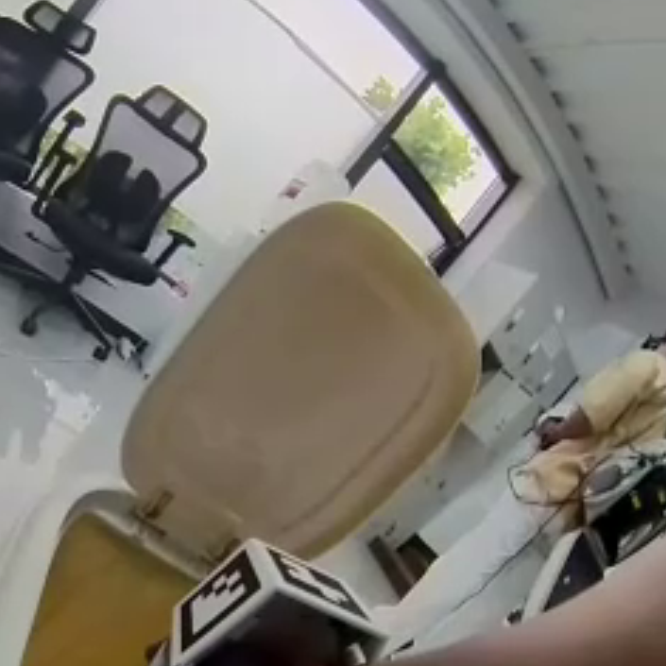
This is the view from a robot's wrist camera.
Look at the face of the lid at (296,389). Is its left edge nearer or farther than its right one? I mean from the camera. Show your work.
Normal (right, down, forward): x=0.39, y=0.13, z=-0.91
Result: Nearer.
